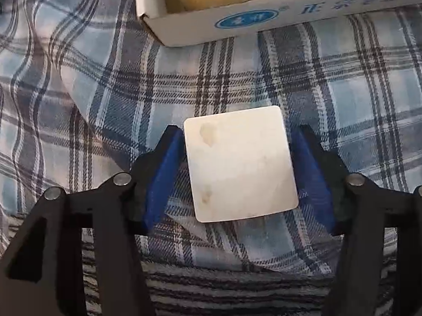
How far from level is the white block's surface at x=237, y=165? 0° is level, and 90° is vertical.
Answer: 2 degrees
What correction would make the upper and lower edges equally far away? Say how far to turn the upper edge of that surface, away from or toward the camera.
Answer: turn it away from the camera by 5 degrees
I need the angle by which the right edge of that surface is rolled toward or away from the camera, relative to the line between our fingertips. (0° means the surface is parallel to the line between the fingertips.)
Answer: toward by 2 degrees
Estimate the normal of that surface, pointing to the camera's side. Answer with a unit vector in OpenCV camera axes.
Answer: (-0.13, 0.05, -0.99)
